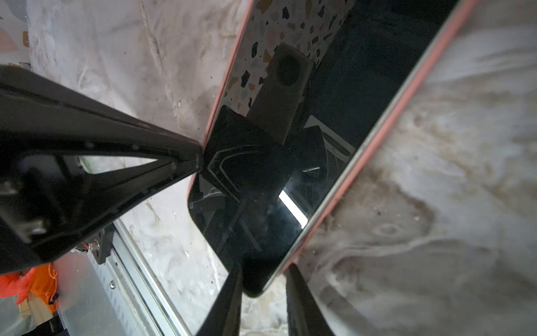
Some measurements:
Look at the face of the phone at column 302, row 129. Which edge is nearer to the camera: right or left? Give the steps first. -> Normal (right, down, forward): [-0.50, 0.06, -0.87]
Result: Right
